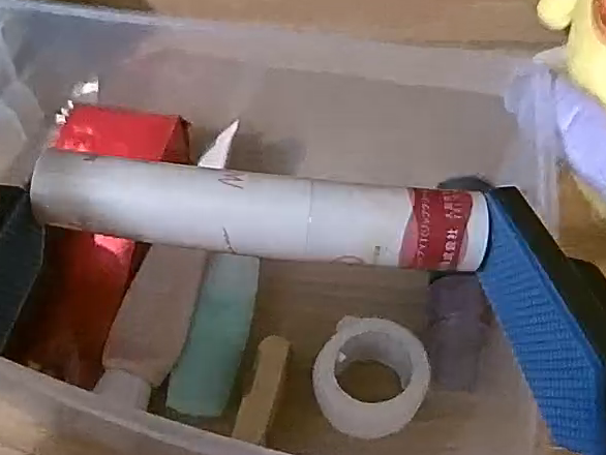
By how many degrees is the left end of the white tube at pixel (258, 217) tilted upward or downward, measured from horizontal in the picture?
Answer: 7° upward
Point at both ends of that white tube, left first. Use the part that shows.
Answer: (31, 179) and (487, 239)
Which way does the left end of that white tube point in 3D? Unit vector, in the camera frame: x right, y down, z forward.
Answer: (-0.99, -0.12, -0.05)
